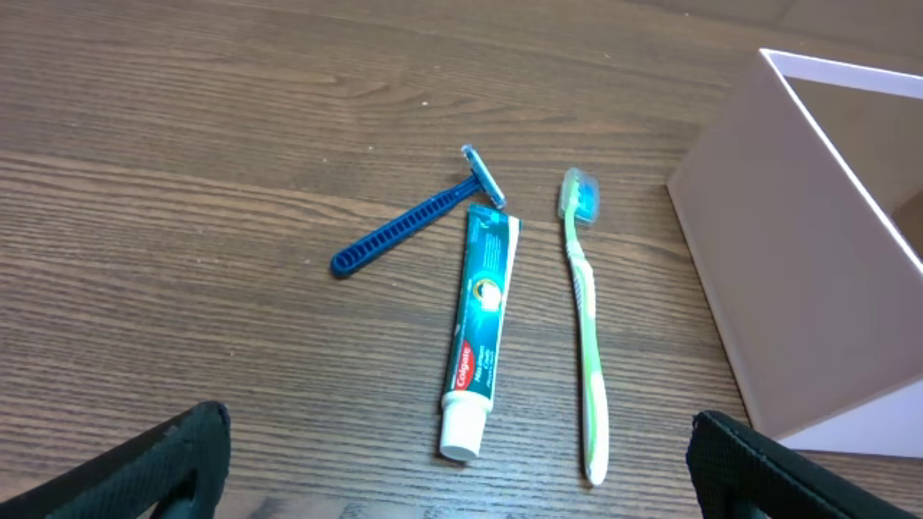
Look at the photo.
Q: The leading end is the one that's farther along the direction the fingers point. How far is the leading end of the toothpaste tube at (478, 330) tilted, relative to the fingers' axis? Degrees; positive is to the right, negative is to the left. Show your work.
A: Ends: upper (497, 208); lower (457, 460)
Axis, lower to upper (right, down, forward): x=0.15, y=-0.74, z=0.66
Fingers: x=0.01, y=-0.43, z=0.90
Result: 9
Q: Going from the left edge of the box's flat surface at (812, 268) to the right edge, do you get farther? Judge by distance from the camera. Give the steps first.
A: Normal (right, down, forward): x=-0.99, y=-0.13, z=-0.11
Result: nope
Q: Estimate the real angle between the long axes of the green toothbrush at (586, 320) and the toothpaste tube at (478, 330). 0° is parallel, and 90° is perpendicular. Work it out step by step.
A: Ends: upper (571, 168); lower (602, 485)
Axis, lower to upper (right, down, forward): x=0.08, y=-0.78, z=0.62
Other ends: upper (497, 208); lower (457, 460)
Other axis, lower to upper: x=0.15, y=-0.74, z=0.66
Result: 5 deg
